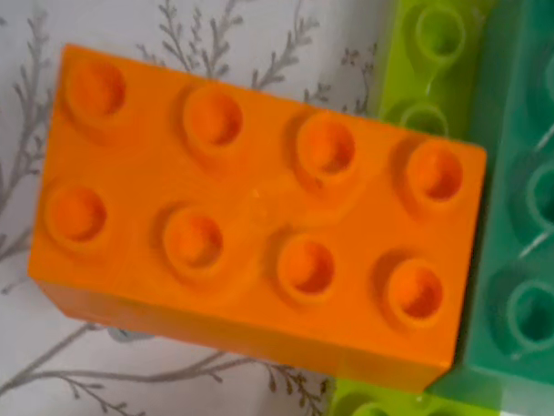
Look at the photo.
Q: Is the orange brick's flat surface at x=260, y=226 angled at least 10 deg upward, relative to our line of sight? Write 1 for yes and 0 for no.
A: 1
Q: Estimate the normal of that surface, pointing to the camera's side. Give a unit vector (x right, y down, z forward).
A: [-0.05, -0.40, -0.92]
